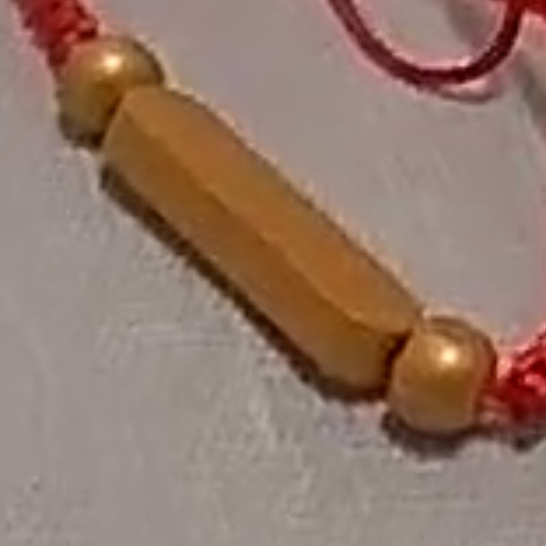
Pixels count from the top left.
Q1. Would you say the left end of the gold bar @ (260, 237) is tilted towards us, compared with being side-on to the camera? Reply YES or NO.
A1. NO

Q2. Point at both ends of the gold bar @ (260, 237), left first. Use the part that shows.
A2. (118, 109) and (400, 369)

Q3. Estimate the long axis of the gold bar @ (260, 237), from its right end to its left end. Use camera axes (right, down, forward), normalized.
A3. [-0.64, -0.61, 0.47]

